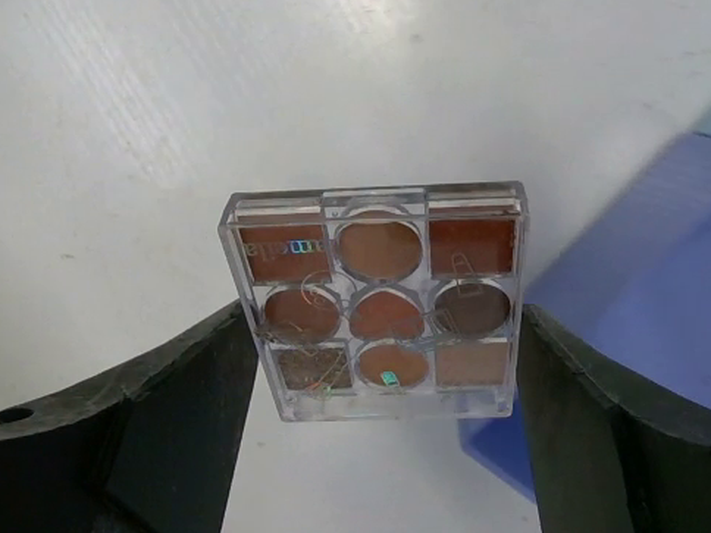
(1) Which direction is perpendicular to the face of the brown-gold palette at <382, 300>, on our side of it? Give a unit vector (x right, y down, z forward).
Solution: (-0.09, 0.60, -0.80)
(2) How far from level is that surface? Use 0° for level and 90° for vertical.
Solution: 17°
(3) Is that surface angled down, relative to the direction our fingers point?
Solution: No
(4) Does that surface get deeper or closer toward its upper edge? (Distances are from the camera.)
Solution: Closer
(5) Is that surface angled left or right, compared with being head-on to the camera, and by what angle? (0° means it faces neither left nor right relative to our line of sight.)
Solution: Left by 4°
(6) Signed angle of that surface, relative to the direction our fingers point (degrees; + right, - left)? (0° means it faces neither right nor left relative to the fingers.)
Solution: -1
